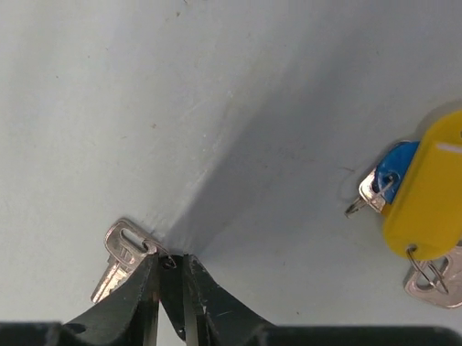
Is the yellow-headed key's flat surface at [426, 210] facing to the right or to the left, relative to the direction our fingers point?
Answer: Left
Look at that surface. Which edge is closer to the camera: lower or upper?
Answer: Upper
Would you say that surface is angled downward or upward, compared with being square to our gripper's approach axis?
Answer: Up
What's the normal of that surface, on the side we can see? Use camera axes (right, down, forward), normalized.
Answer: x=-0.23, y=0.24, z=-0.94
